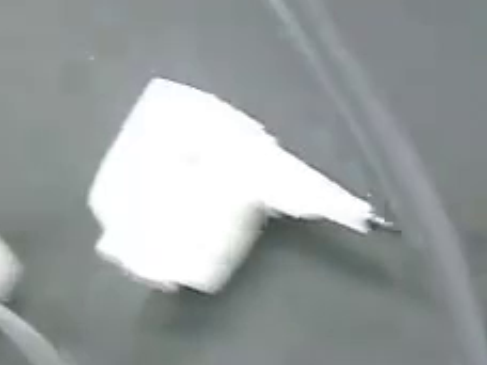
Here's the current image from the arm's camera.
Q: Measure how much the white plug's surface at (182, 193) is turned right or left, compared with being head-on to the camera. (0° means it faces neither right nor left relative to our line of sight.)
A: 6° left
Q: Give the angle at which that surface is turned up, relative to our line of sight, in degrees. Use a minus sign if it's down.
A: 2
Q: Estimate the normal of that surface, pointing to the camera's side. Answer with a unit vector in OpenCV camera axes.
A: [-0.05, -0.05, -1.00]
